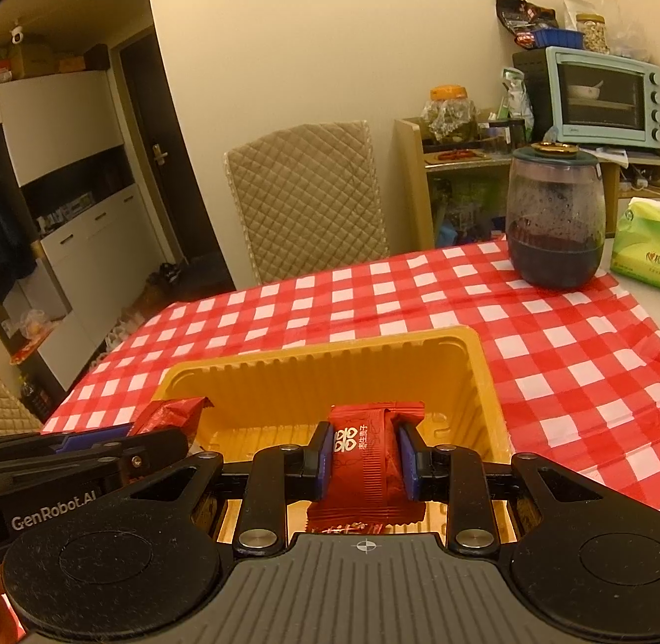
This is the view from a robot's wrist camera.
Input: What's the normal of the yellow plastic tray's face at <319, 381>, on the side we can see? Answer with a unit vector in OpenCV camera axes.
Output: x=-0.19, y=0.34, z=-0.92
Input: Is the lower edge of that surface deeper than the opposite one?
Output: yes
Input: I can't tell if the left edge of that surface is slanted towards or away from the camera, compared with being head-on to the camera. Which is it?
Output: away from the camera
